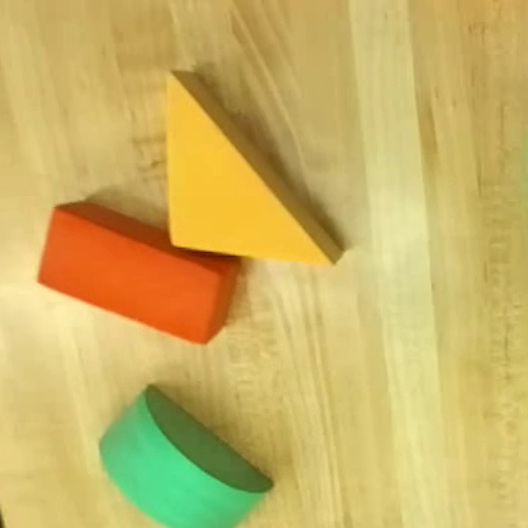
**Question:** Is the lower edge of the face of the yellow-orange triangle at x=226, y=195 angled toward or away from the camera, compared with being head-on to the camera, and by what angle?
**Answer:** 1 degree away from the camera

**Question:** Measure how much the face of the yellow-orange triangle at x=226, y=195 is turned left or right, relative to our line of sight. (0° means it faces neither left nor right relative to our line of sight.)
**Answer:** 10 degrees left

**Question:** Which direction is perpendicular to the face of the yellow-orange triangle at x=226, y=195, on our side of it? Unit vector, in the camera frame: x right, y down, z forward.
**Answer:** x=-0.14, y=0.08, z=-0.99

